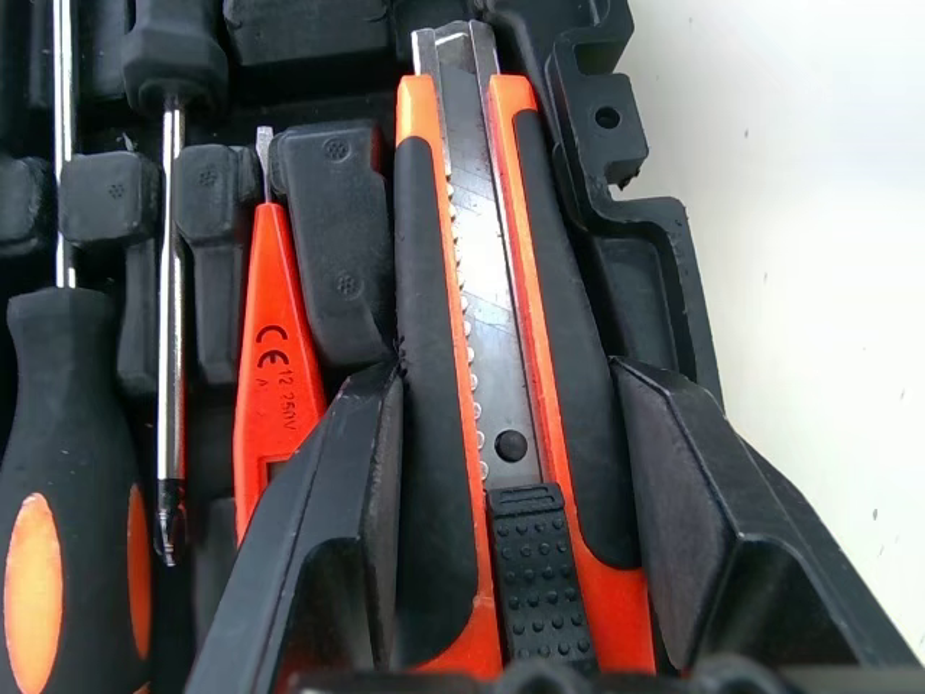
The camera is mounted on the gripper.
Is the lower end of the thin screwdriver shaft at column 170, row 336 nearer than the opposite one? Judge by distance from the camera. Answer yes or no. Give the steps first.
Ends: lower column 172, row 566; upper column 171, row 104
Axis, upper to lower (right, down, forward): (0.11, 0.97, -0.21)
Result: Yes.
